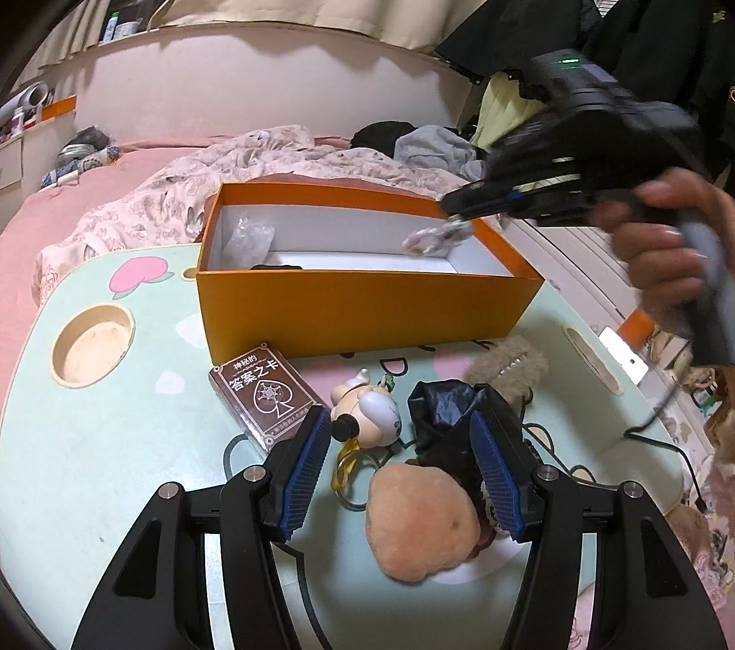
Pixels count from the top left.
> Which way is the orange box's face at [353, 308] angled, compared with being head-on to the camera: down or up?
down
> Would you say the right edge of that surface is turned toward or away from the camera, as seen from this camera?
away
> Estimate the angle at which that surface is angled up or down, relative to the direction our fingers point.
down by 36°
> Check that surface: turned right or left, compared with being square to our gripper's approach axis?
right
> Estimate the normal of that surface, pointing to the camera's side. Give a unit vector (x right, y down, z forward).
(0.30, 0.71, -0.63)
